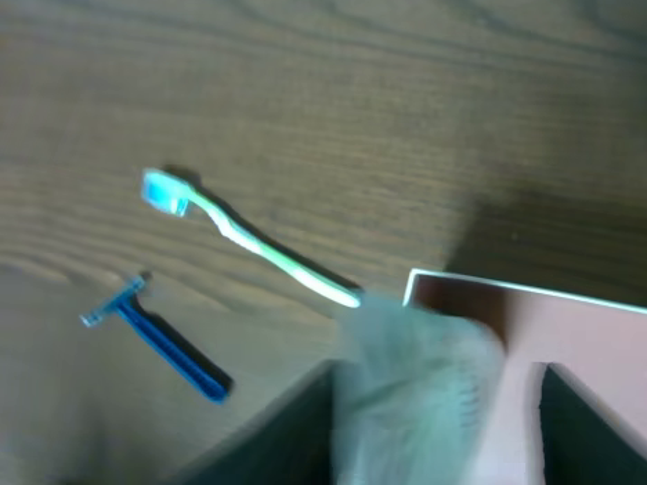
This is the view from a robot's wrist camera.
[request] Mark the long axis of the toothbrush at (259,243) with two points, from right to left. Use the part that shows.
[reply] (358,306) and (145,171)
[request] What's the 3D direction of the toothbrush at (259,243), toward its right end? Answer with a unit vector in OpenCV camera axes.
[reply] x=0.79, y=0.50, z=-0.35
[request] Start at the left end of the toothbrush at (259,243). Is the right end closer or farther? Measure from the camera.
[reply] Closer.
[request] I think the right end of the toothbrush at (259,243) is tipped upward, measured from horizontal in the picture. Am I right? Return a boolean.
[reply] False
